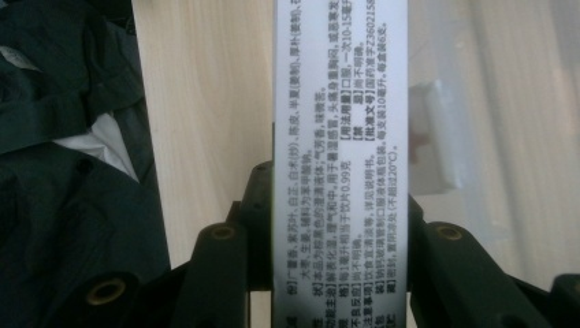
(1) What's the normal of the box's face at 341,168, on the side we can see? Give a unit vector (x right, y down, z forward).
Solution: [0.09, 0.01, -1.00]
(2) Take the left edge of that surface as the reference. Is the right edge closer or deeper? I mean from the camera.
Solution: Deeper.
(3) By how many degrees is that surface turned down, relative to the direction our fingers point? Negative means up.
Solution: -18
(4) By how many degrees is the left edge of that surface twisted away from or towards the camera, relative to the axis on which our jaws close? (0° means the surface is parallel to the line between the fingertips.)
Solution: 4 degrees towards.
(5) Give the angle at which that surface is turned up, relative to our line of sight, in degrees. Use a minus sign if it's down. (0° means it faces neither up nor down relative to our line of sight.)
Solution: -1
